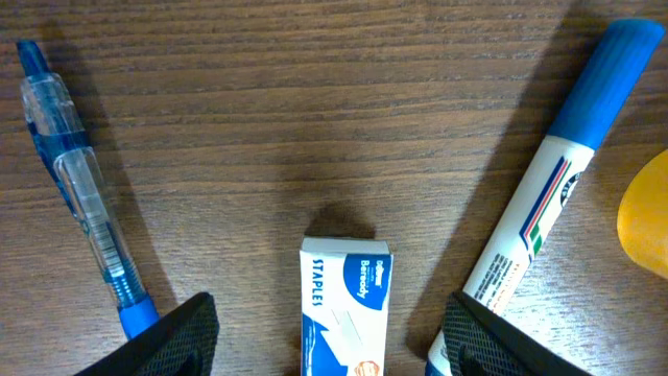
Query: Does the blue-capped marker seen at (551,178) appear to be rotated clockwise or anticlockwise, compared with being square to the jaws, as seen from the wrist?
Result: clockwise
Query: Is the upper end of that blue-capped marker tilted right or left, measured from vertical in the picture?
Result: right
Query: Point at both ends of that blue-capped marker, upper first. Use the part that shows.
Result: (645,20) and (478,302)
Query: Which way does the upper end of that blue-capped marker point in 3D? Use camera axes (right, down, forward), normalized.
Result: (0.40, -0.89, -0.20)
